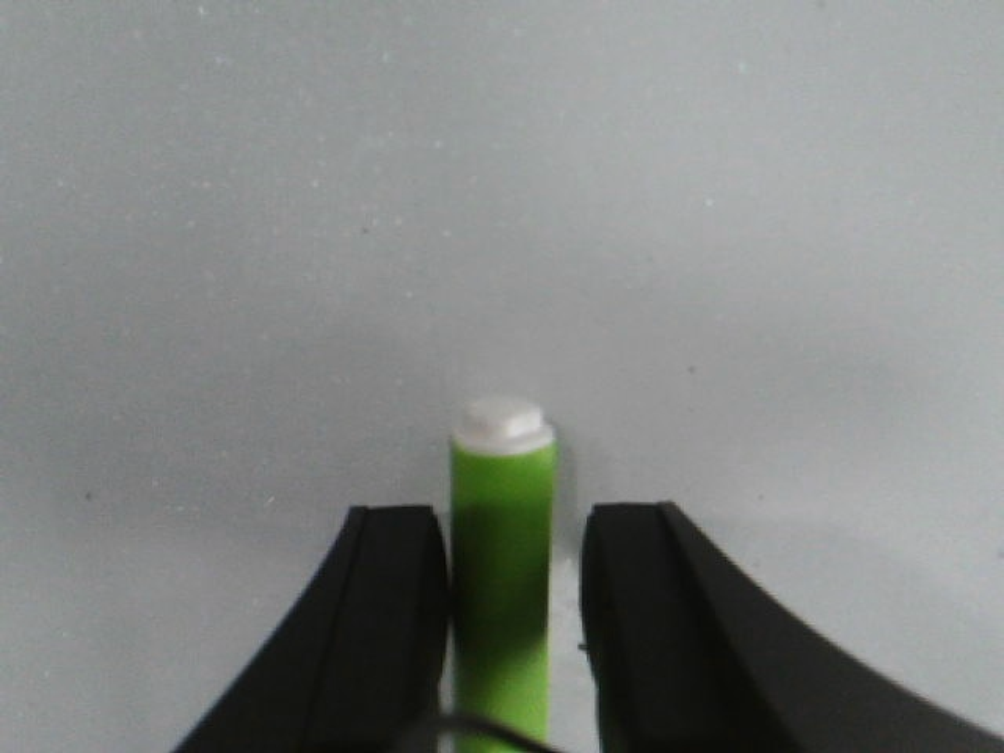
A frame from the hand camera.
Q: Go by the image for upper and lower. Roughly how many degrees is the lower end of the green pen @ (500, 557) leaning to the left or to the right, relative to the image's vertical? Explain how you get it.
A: Ends: lower (493, 737); upper (506, 397)
Result: To the left by 2 degrees
